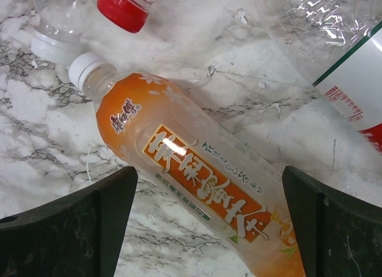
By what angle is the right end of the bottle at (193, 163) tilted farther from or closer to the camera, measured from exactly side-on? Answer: closer by 8°
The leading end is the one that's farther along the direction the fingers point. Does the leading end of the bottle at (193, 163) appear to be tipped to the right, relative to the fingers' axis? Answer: no
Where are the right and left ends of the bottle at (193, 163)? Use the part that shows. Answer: (307, 269) and (79, 56)
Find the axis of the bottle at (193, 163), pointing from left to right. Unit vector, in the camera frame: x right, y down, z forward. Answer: [0.72, 0.67, -0.17]
